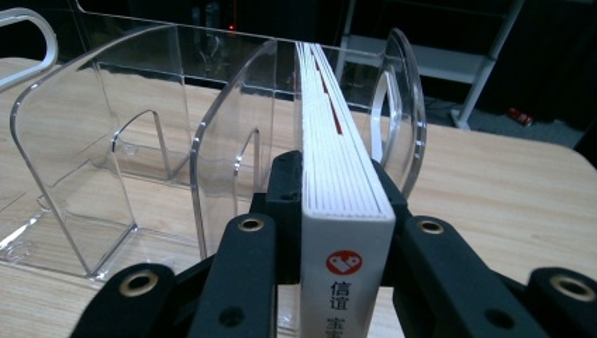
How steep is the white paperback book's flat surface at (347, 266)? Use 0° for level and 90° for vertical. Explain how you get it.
Normal (right, down, forward): x=0.02, y=0.47, z=-0.88
Up: x=0.09, y=-0.77, z=-0.63
Result: 79°.
